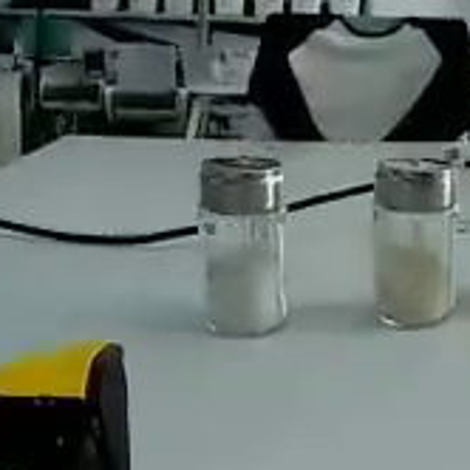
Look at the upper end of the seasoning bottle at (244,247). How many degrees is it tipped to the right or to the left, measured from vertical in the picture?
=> 4° left
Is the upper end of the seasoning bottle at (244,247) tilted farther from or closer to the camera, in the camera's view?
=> closer
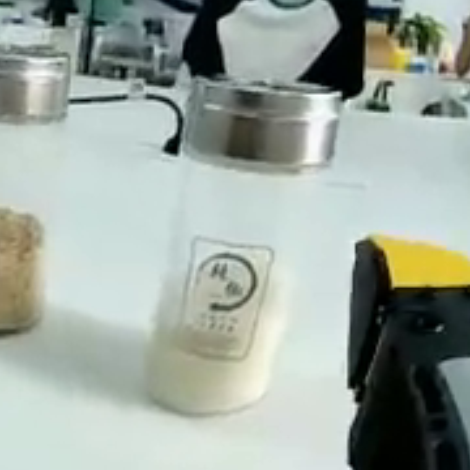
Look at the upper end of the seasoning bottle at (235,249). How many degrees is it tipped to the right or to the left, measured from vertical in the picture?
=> 14° right
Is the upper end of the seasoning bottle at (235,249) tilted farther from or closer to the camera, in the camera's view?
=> closer
